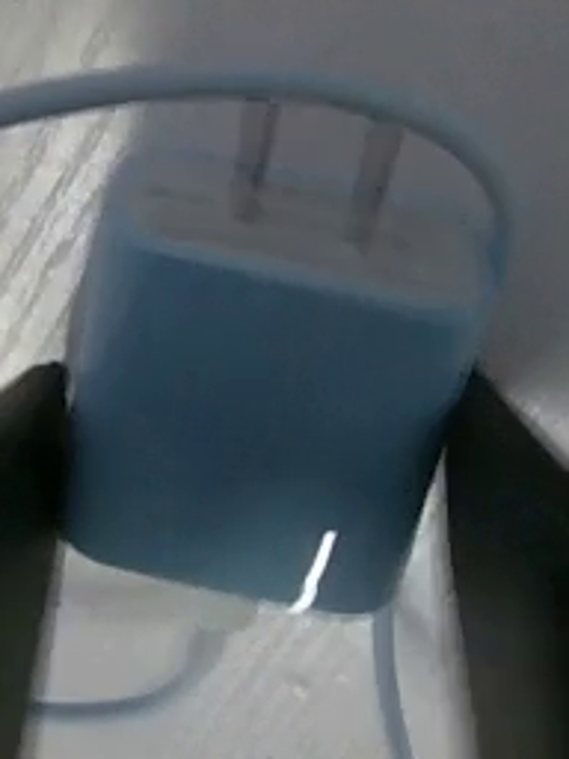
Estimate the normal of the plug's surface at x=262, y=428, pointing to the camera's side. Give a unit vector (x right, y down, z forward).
(-0.04, 0.49, -0.87)
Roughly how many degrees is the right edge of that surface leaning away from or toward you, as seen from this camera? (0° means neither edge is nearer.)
4° toward
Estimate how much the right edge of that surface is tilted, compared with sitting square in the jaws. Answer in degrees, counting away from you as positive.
-1
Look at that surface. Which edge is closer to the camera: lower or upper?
upper
